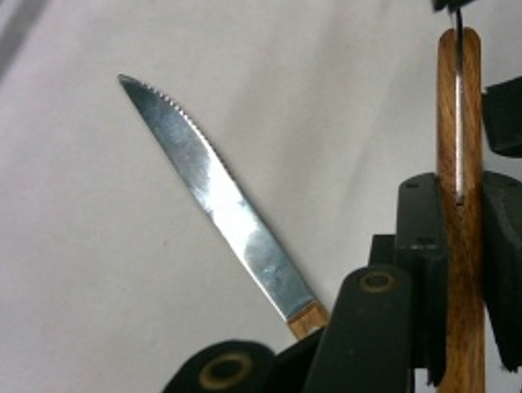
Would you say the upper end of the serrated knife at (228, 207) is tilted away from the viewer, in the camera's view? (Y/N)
Y
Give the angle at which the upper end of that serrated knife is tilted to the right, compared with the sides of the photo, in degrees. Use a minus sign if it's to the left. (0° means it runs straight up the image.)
-35
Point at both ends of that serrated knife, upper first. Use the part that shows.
(133, 69) and (314, 331)
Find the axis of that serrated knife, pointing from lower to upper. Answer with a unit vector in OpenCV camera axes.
[-0.54, -0.82, 0.21]
